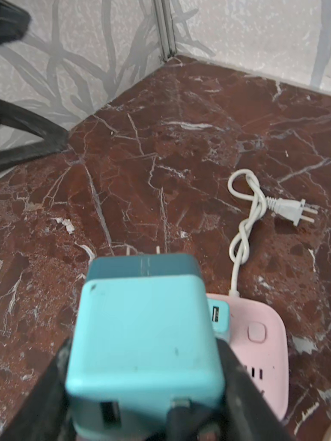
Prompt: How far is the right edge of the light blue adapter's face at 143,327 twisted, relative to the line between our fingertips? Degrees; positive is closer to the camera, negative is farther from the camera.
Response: 3

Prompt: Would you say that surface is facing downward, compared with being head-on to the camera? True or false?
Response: false

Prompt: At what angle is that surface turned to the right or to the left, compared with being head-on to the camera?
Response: left by 3 degrees

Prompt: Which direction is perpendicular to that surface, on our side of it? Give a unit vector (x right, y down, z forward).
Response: (0.00, -0.80, -0.60)

